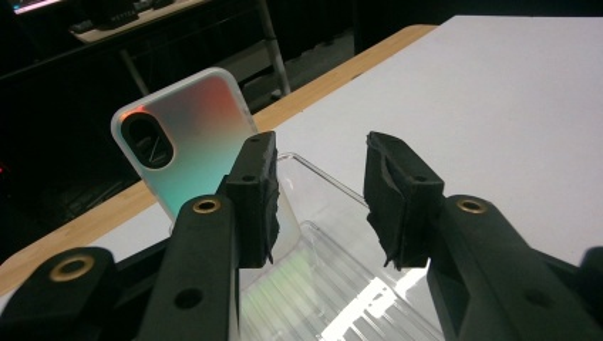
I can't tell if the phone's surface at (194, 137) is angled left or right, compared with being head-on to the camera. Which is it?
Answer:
right
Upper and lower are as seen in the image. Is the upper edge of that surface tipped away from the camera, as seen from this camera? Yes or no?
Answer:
no
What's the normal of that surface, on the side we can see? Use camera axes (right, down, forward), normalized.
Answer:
x=0.56, y=0.27, z=-0.78
